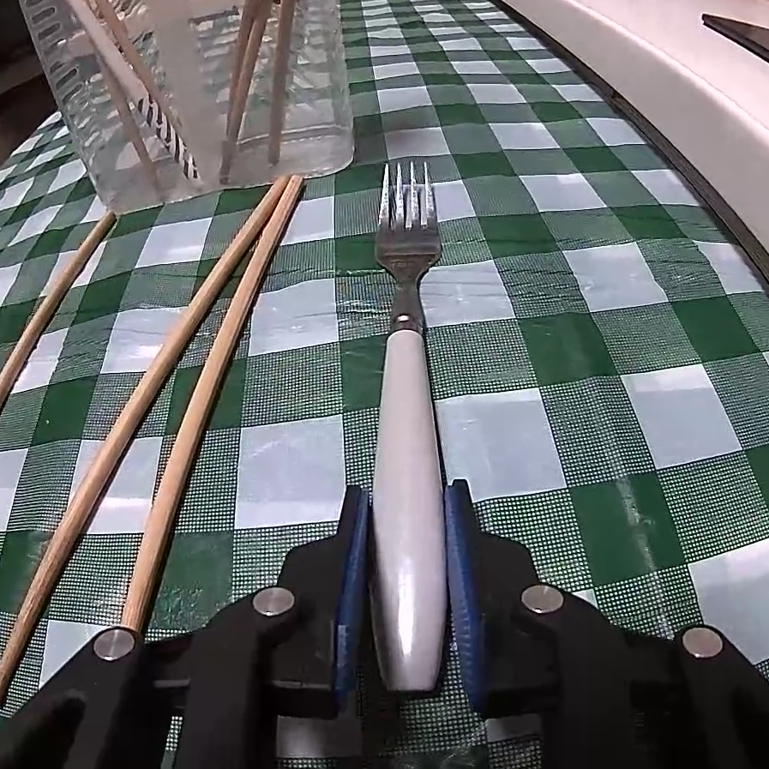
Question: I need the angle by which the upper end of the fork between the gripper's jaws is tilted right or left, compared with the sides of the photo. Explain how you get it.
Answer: Ends: upper column 406, row 161; lower column 407, row 691
Result: 0 degrees

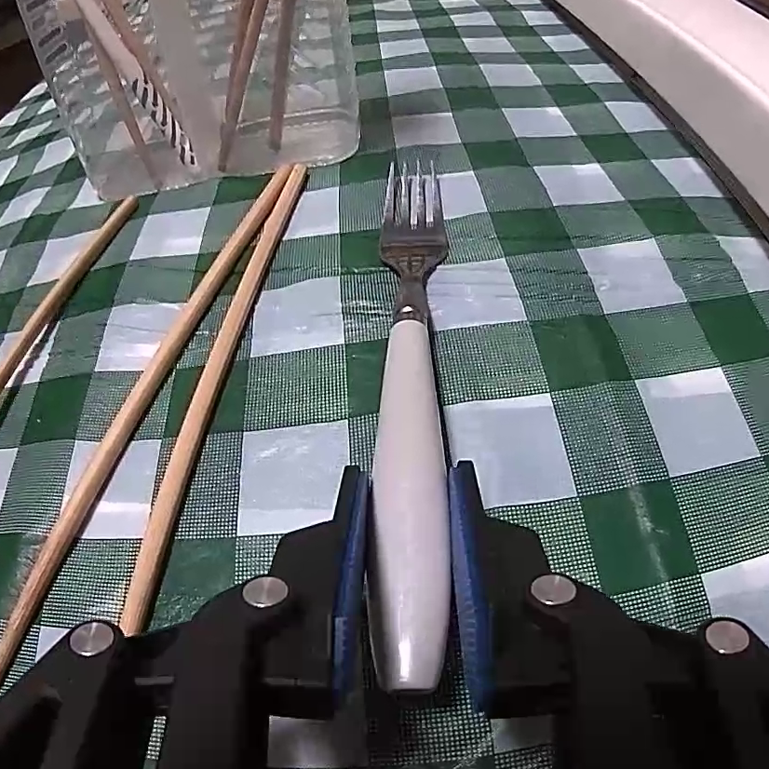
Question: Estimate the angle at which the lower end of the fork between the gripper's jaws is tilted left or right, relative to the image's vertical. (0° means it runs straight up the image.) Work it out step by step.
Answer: Ends: lower column 410, row 691; upper column 412, row 161
Result: 0 degrees

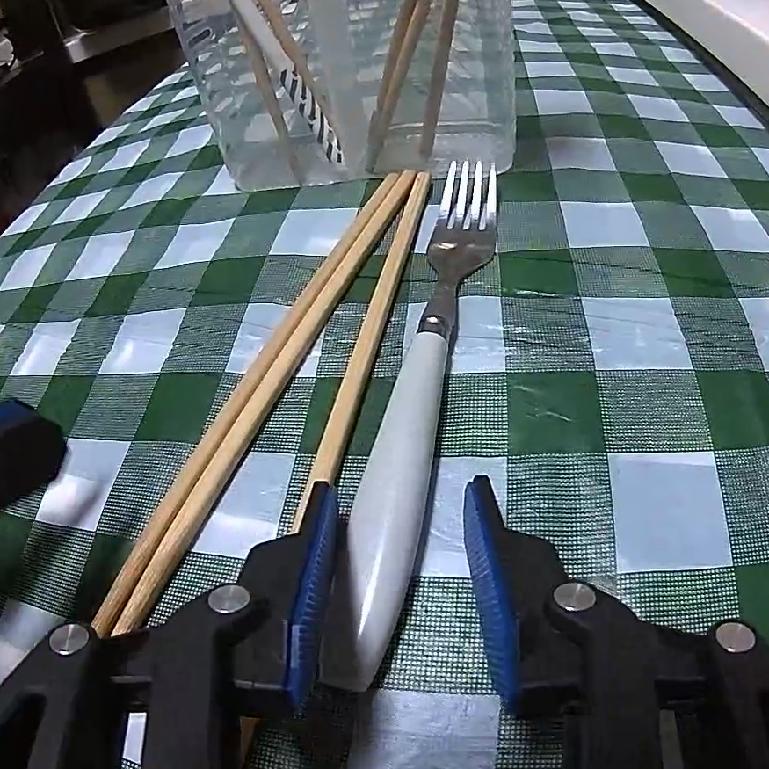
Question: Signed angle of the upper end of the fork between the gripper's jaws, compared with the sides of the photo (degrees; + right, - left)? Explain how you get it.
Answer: Ends: upper column 477, row 161; lower column 340, row 687
Result: 15

